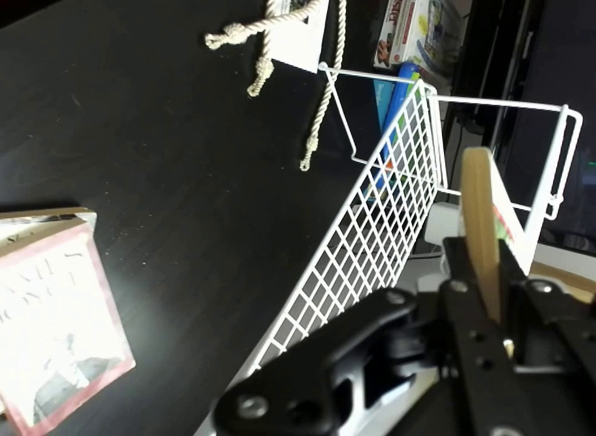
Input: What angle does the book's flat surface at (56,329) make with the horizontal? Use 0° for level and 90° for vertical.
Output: 2°
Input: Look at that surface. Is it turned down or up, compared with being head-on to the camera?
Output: Down
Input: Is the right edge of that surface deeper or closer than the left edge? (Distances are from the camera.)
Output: Deeper
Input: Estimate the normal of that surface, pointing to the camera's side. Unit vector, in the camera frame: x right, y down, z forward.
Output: x=0.79, y=0.26, z=-0.55
